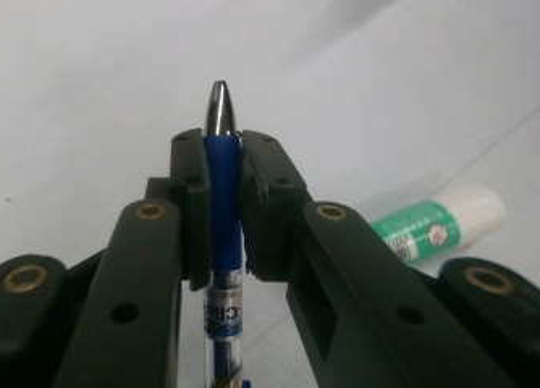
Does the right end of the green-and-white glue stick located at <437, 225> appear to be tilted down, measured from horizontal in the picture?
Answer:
No.
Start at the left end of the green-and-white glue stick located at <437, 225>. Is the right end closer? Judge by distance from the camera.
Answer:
No.
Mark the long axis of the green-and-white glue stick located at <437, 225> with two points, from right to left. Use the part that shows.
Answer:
<501, 202> and <382, 245>
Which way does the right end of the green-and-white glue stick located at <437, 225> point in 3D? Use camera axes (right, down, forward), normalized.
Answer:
[0.90, -0.29, 0.32]
